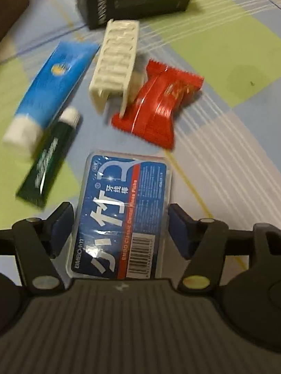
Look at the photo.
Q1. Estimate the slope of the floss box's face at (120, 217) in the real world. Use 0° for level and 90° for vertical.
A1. 3 degrees

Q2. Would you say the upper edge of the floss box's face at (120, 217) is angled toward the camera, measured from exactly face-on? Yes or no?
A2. no

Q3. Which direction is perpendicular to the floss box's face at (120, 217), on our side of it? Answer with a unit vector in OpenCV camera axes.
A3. x=0.00, y=-0.26, z=-0.96

